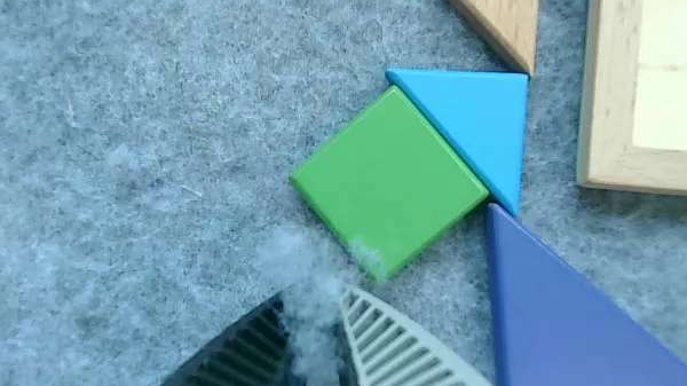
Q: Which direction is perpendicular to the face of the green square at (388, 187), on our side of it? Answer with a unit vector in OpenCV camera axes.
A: x=-0.09, y=-0.12, z=-0.99
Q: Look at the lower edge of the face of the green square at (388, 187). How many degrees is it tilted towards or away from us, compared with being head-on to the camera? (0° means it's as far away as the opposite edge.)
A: 8 degrees towards us.
